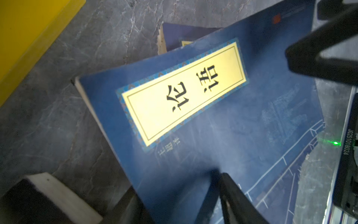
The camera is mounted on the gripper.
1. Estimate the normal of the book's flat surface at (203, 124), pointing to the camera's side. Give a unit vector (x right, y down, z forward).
[0.38, 0.00, -0.92]
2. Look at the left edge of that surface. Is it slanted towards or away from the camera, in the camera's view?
towards the camera
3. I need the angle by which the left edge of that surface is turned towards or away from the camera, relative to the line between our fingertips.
23° towards the camera
